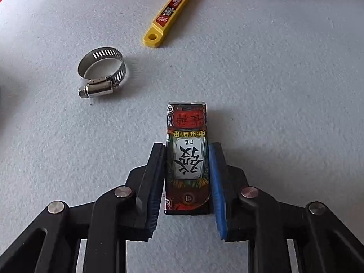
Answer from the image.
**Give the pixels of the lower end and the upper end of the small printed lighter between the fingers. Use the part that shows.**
[188, 214] and [187, 102]

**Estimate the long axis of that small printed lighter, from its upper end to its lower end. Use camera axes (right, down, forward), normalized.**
(0.00, 0.95, -0.30)

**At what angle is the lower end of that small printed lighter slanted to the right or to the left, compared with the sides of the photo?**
0 degrees

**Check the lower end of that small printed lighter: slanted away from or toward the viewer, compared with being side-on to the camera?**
toward

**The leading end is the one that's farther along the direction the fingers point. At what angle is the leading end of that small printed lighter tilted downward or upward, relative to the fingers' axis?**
47 degrees up

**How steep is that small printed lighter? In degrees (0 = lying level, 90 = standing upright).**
4 degrees

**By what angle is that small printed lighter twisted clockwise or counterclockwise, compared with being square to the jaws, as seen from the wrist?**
1 degree CCW

